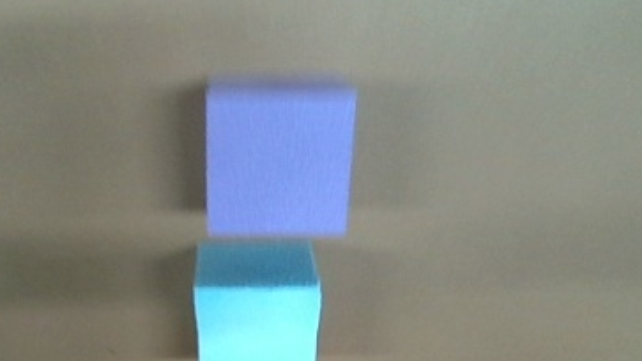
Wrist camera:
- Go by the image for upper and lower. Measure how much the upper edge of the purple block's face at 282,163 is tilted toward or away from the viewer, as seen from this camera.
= 16 degrees toward.
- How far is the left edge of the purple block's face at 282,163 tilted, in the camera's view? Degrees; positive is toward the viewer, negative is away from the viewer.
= 4
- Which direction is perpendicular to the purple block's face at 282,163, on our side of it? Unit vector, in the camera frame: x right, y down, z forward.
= (0.12, 0.30, -0.95)
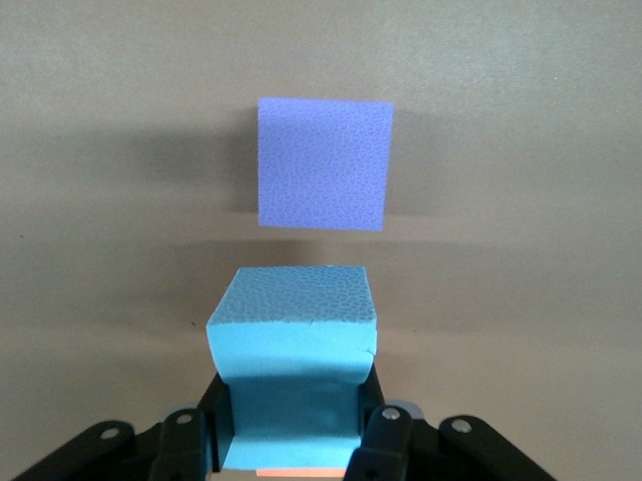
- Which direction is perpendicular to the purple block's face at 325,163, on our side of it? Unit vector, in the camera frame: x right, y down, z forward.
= (-0.01, 0.33, -0.95)
